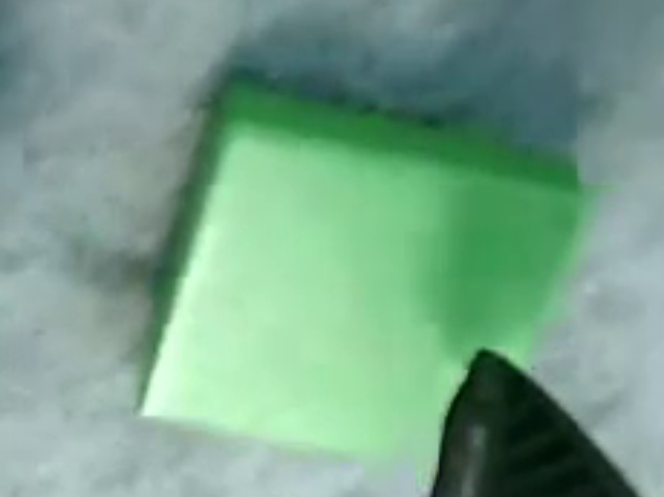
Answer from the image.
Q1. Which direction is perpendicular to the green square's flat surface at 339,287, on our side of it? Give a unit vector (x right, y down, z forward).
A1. (0.11, 0.53, -0.84)

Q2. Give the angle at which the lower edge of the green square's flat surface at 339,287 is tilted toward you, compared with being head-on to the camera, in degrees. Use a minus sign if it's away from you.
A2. -34

